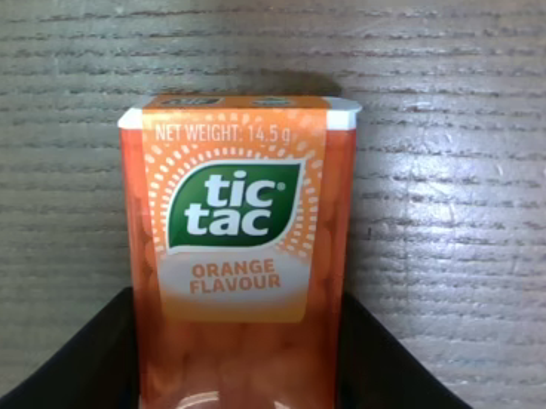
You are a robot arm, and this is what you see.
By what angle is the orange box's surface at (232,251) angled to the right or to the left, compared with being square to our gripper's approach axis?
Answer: to the right by 2°
